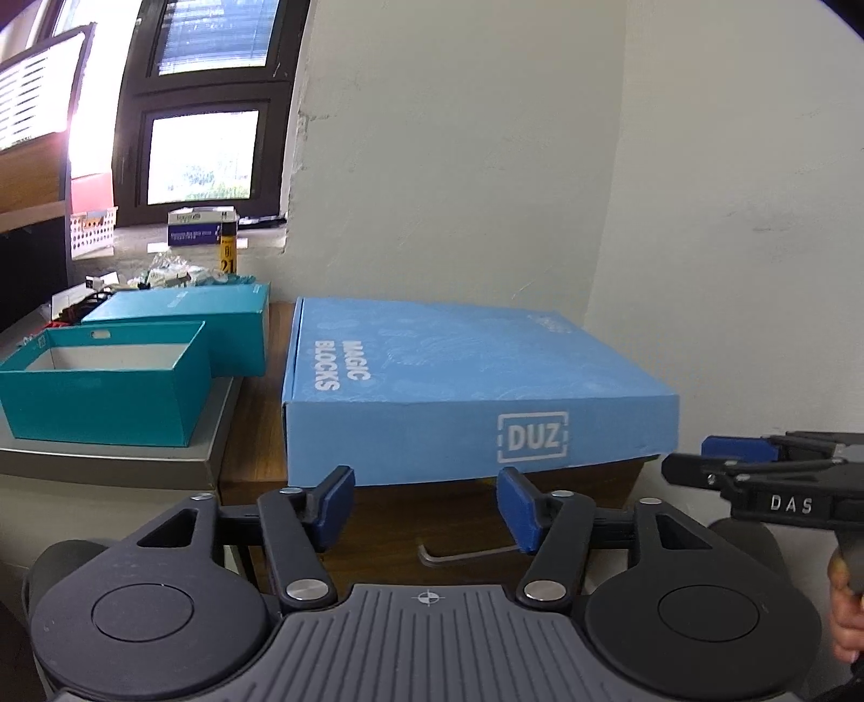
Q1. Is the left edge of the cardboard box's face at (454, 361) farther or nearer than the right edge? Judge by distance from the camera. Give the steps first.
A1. Normal (right, down, forward): x=0.13, y=-0.93, z=-0.35
Result: nearer

